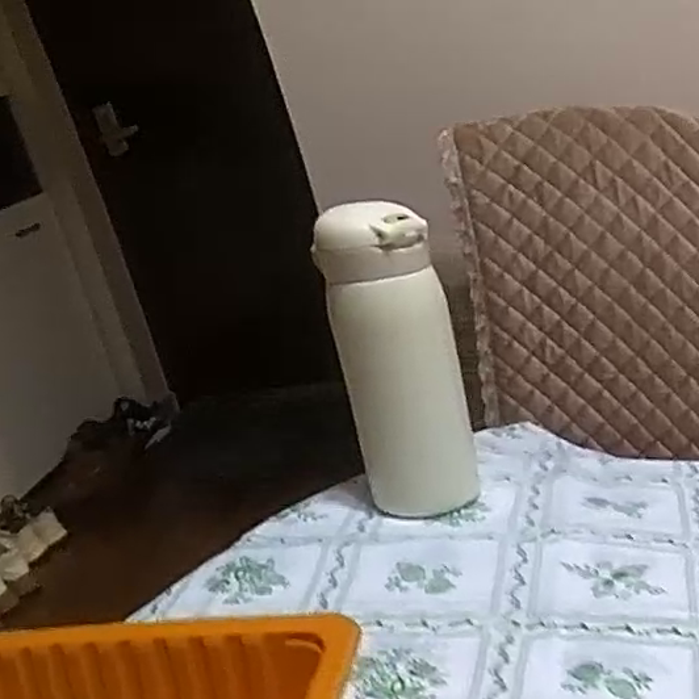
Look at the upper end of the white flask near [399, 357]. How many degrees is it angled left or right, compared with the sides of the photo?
12 deg left
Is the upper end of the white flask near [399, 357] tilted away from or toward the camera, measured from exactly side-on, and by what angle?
17 deg toward
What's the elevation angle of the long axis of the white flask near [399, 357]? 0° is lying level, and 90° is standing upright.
89 deg
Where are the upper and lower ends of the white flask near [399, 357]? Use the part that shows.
[362, 201] and [431, 515]
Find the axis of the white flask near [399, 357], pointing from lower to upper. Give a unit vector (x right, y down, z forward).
[-0.20, -0.94, -0.26]
